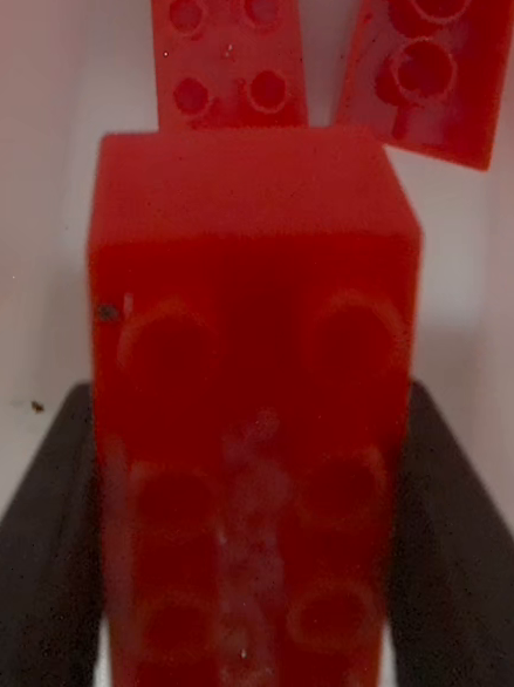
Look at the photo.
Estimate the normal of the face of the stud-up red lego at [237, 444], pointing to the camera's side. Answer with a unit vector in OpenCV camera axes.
[0.09, 0.60, -0.79]
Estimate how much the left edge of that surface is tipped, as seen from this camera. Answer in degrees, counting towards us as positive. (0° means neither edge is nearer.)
5
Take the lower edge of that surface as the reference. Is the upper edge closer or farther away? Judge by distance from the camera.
closer
